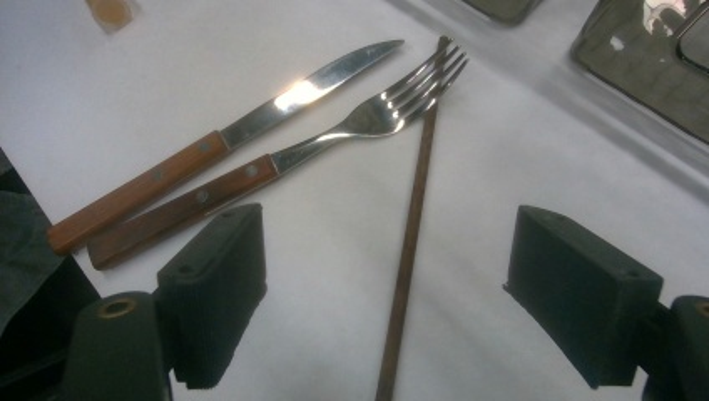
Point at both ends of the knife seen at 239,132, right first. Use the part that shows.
400,36 and 49,246
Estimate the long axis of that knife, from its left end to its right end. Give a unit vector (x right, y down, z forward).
[0.83, -0.54, 0.12]
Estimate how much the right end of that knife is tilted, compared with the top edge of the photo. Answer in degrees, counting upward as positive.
31
